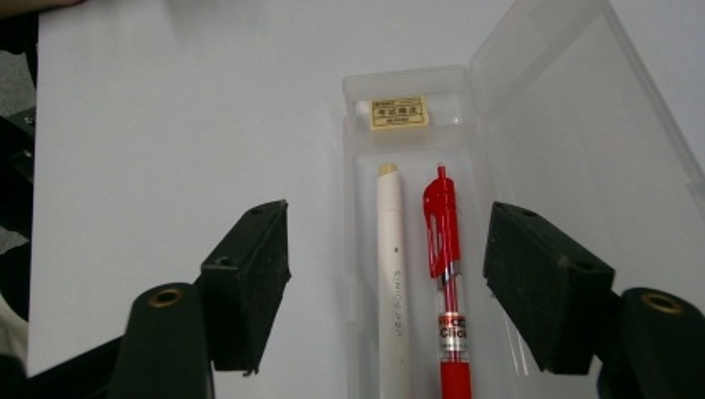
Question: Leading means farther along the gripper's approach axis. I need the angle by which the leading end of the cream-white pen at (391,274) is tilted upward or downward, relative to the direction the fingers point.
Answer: Up by 49°

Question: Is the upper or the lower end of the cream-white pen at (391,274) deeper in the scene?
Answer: Upper

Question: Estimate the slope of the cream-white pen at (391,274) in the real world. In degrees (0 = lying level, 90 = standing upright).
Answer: 4°

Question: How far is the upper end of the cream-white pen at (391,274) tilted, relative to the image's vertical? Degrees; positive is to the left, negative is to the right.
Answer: 1

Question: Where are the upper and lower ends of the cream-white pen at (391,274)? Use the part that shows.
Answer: (388,163) and (394,398)

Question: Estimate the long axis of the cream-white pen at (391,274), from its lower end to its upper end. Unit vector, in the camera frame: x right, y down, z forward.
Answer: (0.02, -0.92, 0.39)

